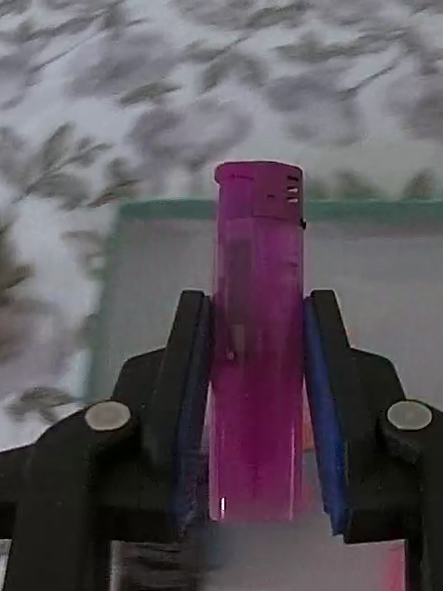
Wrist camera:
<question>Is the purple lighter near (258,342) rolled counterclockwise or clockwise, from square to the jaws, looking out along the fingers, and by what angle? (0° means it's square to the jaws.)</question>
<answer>CW by 1 degree</answer>
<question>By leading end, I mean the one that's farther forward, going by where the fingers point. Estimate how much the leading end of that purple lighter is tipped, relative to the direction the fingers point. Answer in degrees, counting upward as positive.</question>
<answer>56</answer>
